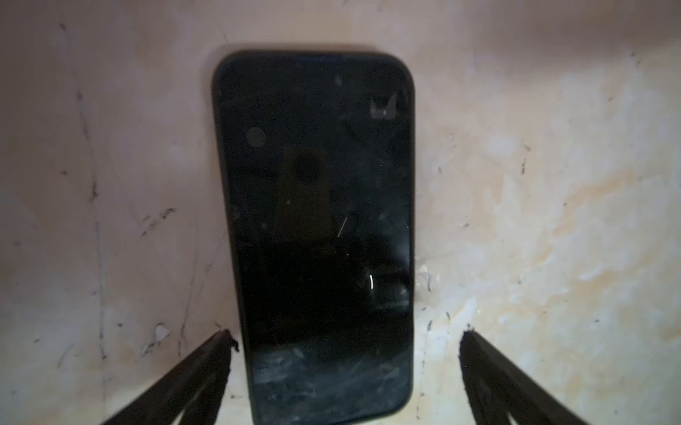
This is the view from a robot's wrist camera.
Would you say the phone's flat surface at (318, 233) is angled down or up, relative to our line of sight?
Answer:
Down.
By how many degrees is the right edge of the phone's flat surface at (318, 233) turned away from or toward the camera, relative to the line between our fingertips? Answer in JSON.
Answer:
{"direction": "away", "degrees": 9}
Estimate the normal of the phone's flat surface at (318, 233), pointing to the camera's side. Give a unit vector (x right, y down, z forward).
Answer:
(0.16, 0.14, -0.98)
